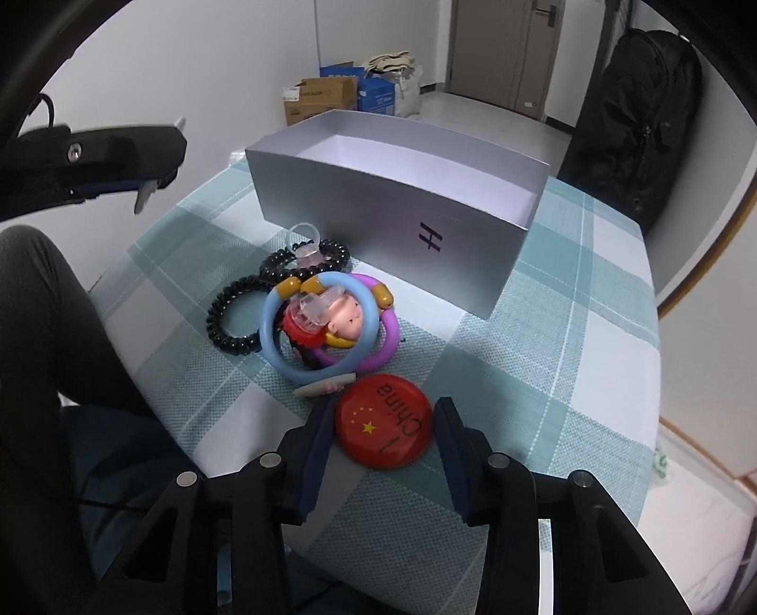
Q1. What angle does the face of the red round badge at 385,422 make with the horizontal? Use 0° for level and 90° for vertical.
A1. 5°

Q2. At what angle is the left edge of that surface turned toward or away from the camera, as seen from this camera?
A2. 6° toward

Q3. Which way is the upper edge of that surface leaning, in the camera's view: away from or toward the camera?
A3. away

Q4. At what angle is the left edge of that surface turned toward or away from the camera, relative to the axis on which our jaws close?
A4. 5° toward

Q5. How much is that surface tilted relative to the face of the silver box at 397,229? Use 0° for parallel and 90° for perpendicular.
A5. 88°

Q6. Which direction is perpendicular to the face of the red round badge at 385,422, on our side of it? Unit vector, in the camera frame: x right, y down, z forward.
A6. [0.07, -0.60, -0.80]

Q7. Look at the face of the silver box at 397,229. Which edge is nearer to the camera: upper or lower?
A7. upper

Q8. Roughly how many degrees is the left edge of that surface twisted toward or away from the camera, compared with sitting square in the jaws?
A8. 33° away

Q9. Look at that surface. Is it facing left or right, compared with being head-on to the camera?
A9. left

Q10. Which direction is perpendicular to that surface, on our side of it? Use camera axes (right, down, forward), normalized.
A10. [-0.56, 0.66, -0.50]

